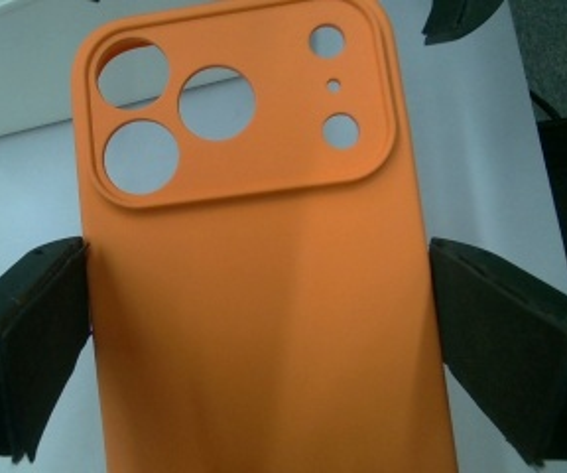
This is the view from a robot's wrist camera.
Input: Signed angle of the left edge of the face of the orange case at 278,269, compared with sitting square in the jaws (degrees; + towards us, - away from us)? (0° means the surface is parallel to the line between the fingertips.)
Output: -4
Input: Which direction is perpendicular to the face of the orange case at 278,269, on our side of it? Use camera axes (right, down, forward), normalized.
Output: x=0.10, y=-0.06, z=-0.99
